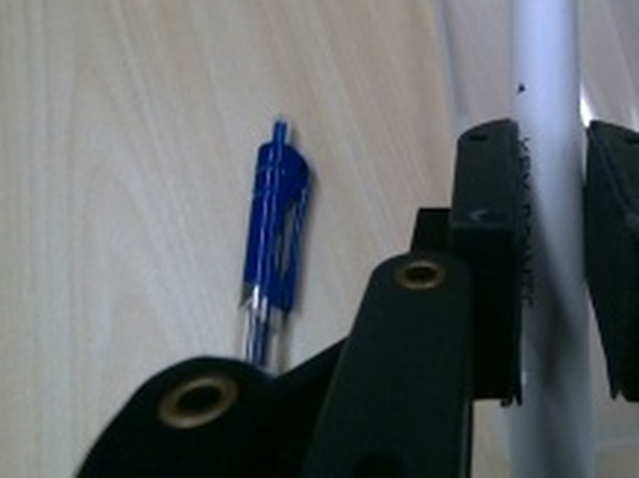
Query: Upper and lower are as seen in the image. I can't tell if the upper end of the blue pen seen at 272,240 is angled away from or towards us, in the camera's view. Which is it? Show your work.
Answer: Ends: upper 285,122; lower 259,368
Axis, lower to upper (right, down, forward): x=0.05, y=-0.96, z=0.26
Result: Away.
